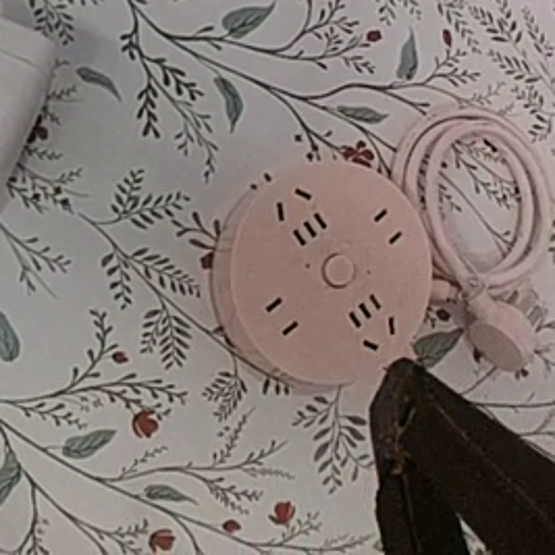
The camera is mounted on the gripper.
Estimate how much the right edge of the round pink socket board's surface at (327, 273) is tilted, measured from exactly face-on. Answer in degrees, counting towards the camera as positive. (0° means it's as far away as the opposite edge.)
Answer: -25
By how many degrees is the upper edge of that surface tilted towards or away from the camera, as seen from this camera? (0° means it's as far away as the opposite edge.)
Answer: away from the camera by 5°
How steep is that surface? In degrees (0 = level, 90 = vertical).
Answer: 0°
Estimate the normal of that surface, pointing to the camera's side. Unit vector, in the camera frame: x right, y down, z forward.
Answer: (0.37, -0.06, -0.93)
